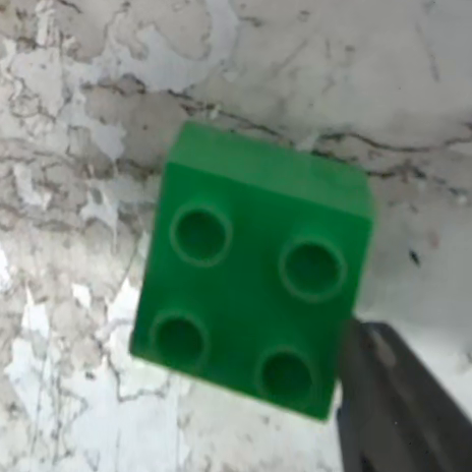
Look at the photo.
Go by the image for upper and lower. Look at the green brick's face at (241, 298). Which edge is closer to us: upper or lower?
Upper.
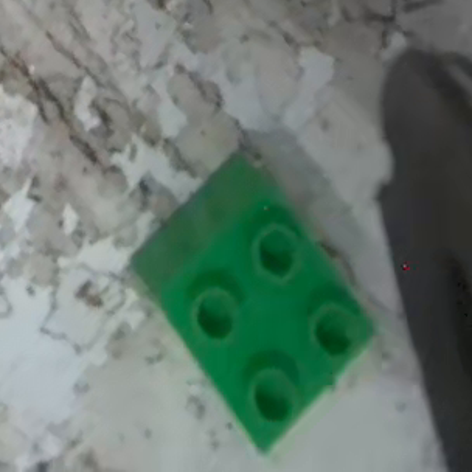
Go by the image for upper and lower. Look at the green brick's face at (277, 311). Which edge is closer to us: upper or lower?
Upper.
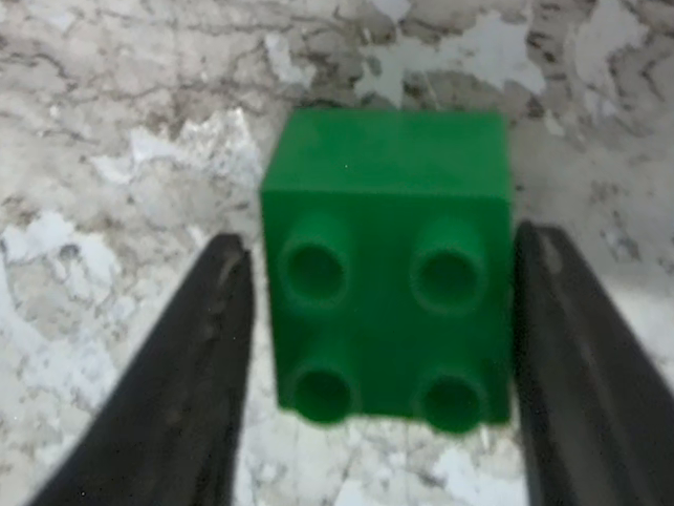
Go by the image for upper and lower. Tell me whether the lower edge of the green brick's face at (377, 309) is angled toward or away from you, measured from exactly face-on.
Away.
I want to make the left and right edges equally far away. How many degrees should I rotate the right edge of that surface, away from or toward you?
Turn it 6 degrees away from me.
